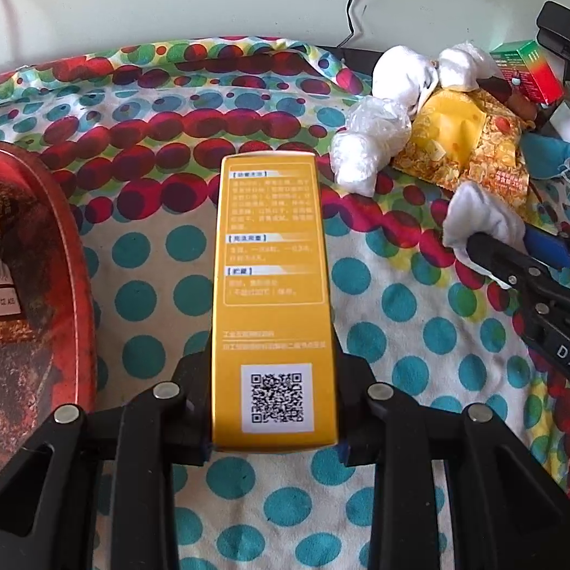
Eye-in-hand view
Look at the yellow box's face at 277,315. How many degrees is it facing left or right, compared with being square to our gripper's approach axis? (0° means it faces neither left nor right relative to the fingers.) 0°
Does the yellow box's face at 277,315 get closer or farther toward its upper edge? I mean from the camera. farther
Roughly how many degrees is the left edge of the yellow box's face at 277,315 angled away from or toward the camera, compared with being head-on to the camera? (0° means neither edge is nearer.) 2° toward the camera
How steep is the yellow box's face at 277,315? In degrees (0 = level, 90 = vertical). 5°
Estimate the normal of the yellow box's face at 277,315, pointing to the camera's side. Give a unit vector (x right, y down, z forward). x=0.06, y=-0.31, z=-0.95
